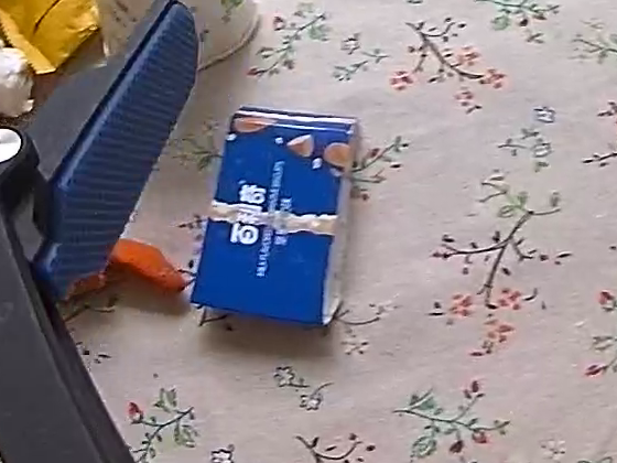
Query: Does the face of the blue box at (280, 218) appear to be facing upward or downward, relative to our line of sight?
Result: Up
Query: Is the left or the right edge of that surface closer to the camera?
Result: Right
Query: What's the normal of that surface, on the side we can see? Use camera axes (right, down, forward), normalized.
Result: [-0.12, -0.30, -0.95]
